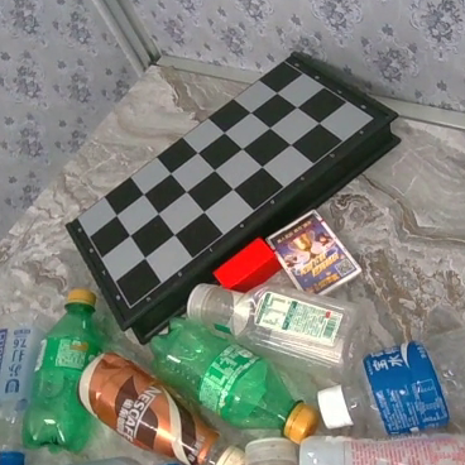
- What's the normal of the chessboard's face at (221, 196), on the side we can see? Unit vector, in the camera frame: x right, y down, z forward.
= (-0.33, -0.53, -0.78)
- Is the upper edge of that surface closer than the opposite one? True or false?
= false
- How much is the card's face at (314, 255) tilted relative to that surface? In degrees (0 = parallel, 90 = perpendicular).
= 1°
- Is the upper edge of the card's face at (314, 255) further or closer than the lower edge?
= further
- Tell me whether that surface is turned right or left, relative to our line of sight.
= left
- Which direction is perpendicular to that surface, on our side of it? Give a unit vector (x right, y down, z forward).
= (-0.33, -0.52, -0.79)
